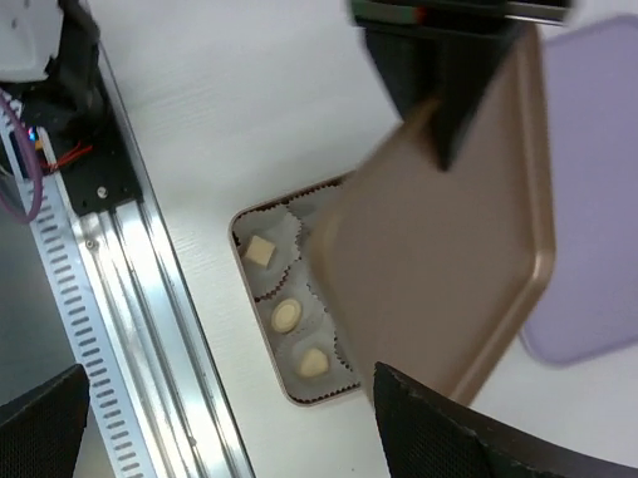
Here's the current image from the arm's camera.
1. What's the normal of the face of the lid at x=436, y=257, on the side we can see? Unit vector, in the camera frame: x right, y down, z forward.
x=0.73, y=0.16, z=-0.66
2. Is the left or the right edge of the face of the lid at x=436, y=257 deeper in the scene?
The right edge
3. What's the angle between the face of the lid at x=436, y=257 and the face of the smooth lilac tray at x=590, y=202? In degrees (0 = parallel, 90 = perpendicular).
44°
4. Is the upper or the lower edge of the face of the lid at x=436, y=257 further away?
The lower edge
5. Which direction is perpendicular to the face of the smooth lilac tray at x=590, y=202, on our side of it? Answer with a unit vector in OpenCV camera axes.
x=0.13, y=-0.16, z=-0.98
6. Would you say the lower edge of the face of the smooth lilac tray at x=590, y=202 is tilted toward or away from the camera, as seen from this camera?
Toward
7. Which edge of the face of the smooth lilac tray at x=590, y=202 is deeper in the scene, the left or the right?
The right edge
